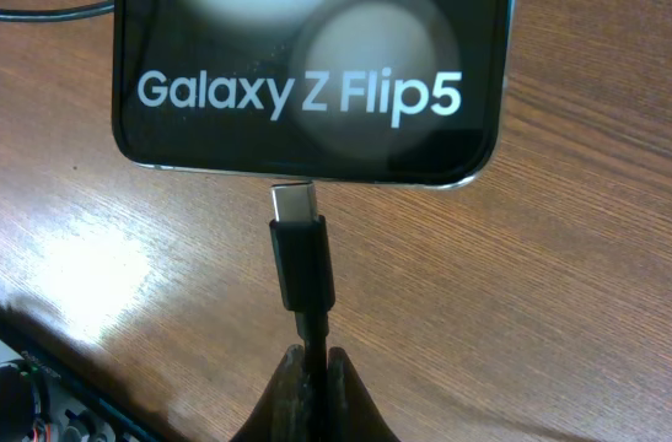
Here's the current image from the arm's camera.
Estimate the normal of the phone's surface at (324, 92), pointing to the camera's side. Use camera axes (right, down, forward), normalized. (-0.20, 0.09, -0.98)
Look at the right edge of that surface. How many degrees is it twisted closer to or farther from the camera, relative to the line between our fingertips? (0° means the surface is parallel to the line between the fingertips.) Closer by 13°
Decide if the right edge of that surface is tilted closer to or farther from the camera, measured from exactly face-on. Closer
